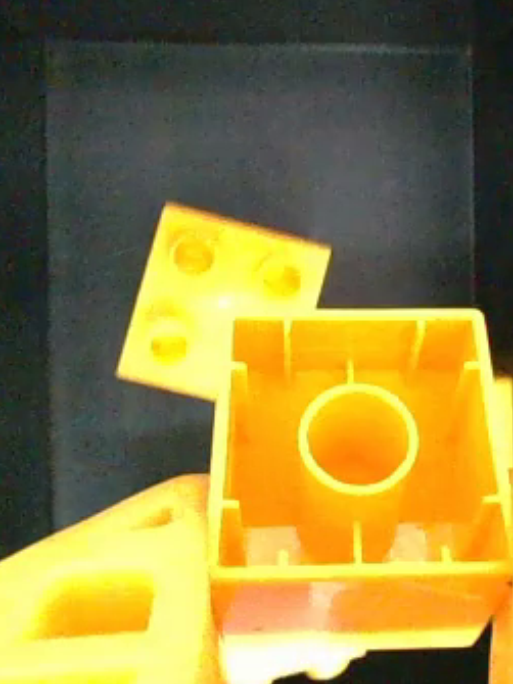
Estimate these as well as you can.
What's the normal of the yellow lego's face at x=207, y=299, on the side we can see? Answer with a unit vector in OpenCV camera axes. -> (0.06, 0.13, -0.99)
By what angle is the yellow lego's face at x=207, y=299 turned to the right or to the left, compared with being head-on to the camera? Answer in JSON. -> {"direction": "none", "degrees": 0}
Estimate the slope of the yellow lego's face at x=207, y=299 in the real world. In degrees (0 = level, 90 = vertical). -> 2 deg.
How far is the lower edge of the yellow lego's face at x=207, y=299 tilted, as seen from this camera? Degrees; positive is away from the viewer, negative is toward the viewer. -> 5
